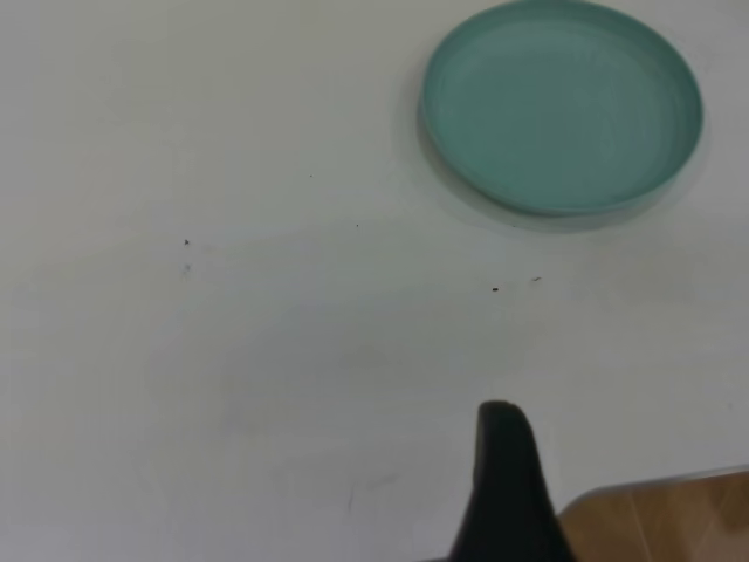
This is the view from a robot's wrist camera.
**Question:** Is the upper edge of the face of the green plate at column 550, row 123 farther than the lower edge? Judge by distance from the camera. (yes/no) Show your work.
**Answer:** Normal (right, down, forward): x=-0.04, y=-0.43, z=-0.90
Result: Yes

